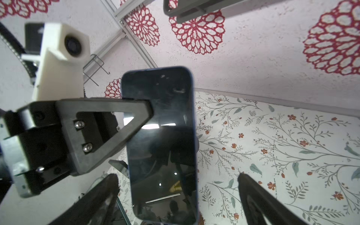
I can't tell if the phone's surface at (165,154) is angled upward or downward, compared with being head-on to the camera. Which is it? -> Downward
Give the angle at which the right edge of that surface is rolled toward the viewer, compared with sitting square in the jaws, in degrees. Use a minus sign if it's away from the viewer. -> 8
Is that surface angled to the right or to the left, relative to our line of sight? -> To the left
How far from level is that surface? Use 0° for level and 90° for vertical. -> 50°
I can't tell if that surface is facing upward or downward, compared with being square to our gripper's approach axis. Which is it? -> Upward
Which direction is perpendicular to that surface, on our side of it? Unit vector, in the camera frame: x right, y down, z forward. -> [-0.14, 0.12, -0.98]
